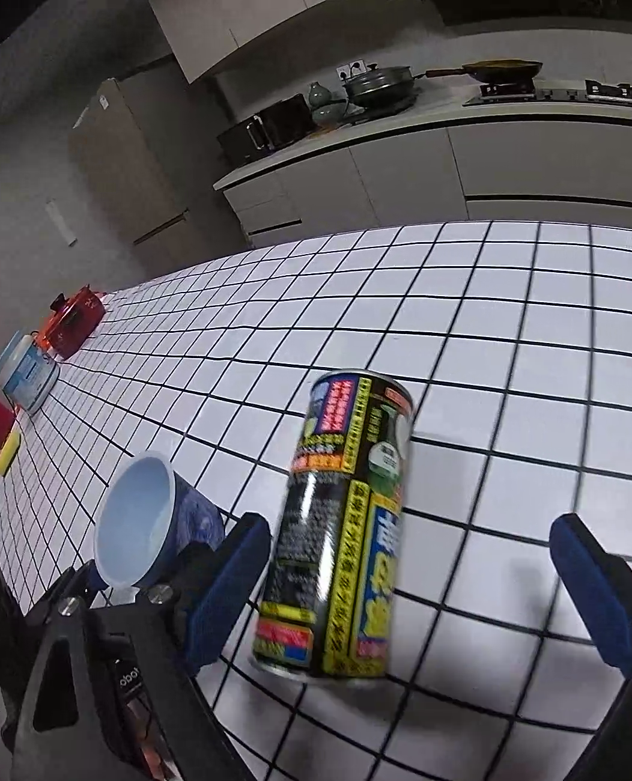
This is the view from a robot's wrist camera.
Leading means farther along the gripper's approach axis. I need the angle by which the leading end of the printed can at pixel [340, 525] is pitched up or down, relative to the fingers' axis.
42 deg up.
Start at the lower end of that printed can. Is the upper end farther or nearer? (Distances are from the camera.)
Farther.
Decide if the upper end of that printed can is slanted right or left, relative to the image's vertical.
Right.
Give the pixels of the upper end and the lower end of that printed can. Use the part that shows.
[367, 371] and [319, 678]
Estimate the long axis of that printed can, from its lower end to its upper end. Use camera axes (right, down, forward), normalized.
[0.22, -0.80, 0.56]
